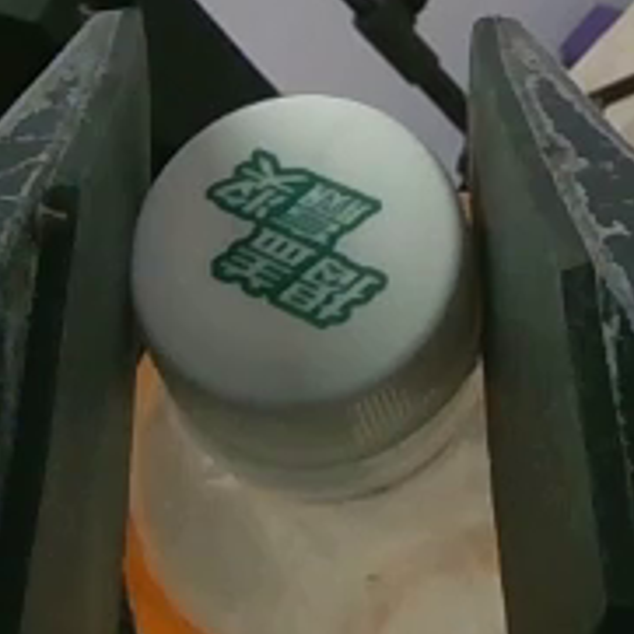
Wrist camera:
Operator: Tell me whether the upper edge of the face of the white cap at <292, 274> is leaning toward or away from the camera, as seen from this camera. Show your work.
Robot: Normal (right, down, forward): (-0.12, -0.28, -0.95)
Result: Away
